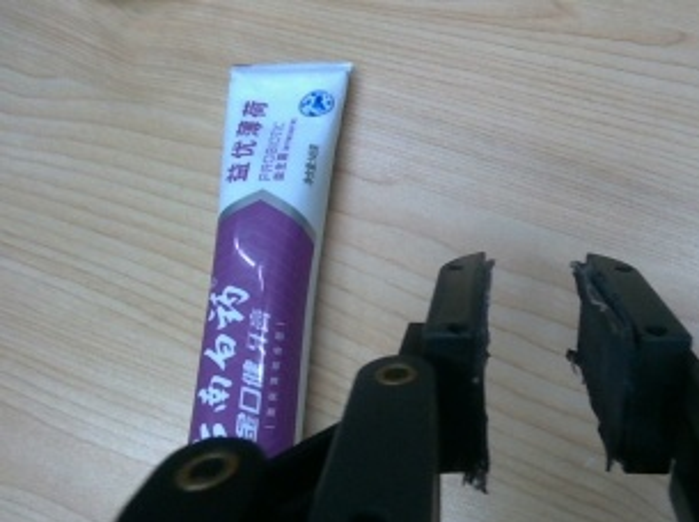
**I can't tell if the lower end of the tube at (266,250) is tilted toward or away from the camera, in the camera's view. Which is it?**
Toward.

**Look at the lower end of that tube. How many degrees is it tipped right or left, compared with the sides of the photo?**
8° left.

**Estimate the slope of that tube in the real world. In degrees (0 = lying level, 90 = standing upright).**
7°.

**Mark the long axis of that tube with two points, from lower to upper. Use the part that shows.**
(239,454) and (295,47)

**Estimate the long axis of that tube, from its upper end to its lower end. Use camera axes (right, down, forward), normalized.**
x=-0.06, y=0.91, z=-0.42

